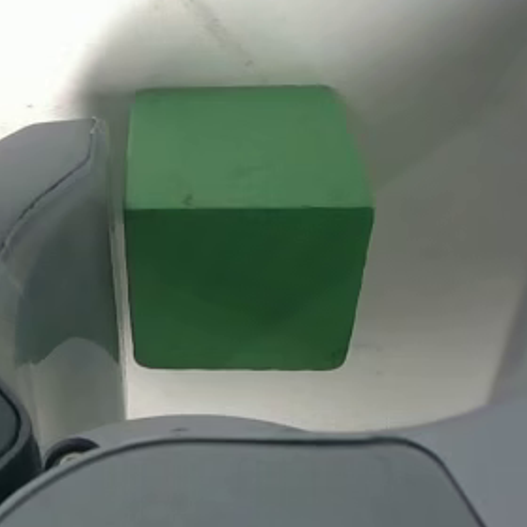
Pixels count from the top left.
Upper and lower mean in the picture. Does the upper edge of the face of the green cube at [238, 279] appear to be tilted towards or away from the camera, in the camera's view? Towards.
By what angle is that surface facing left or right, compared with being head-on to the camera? Right by 3 degrees.
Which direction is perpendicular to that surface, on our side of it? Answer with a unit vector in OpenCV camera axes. (0.08, 0.54, -0.84)
